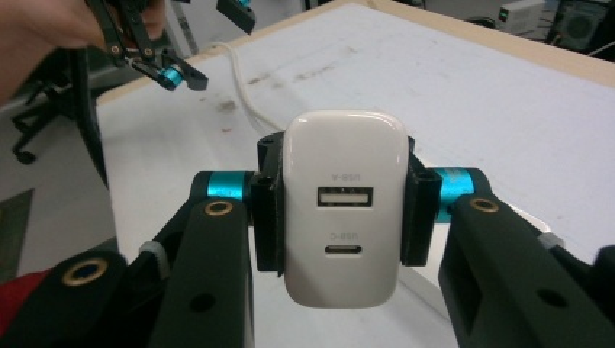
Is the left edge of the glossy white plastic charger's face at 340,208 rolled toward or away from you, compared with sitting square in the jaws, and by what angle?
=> Away by 2 degrees.
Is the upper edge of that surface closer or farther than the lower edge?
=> Closer.
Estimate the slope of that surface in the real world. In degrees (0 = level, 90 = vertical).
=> 54 degrees.
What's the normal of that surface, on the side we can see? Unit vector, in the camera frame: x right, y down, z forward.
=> (-0.03, 0.17, -0.99)
